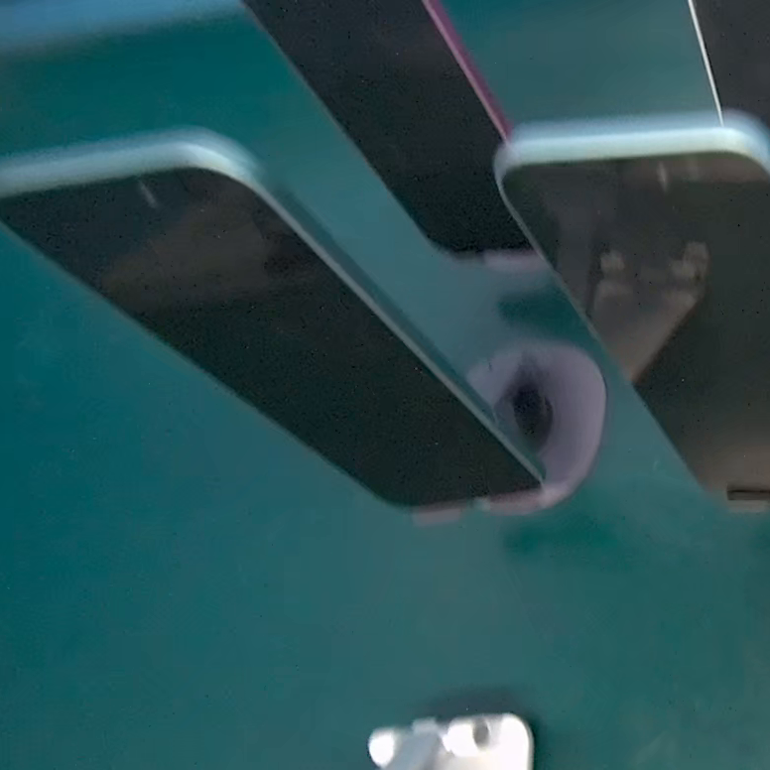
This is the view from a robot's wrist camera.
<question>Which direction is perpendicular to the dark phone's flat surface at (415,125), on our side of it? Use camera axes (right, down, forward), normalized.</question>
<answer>(-0.37, 0.77, -0.52)</answer>
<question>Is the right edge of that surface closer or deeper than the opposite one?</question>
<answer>closer</answer>
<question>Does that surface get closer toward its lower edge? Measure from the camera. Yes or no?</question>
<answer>no</answer>
